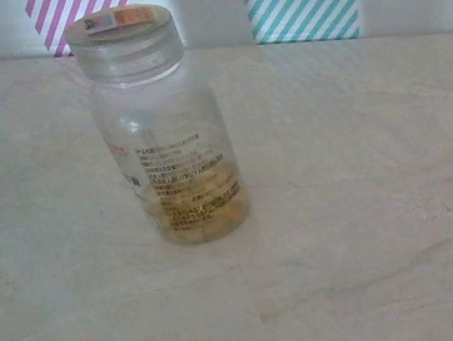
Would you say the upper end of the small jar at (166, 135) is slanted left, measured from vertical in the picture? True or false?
True.
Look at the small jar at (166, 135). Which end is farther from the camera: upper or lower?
Lower.
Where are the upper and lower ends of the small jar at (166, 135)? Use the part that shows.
(109, 8) and (213, 239)
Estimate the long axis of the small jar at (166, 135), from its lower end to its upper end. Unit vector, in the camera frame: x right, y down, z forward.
x=-0.29, y=-0.86, z=-0.41
